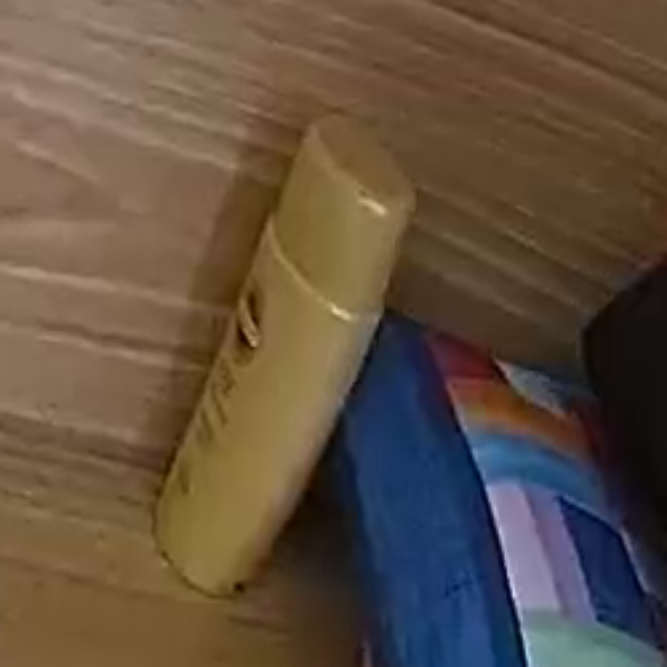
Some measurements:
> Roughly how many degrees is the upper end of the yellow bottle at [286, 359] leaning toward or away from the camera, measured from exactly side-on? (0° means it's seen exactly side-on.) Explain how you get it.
Ends: upper [371, 132]; lower [187, 581]
Axis, lower to upper (right, down, forward): (0.39, -0.83, -0.41)
Result: 26° toward
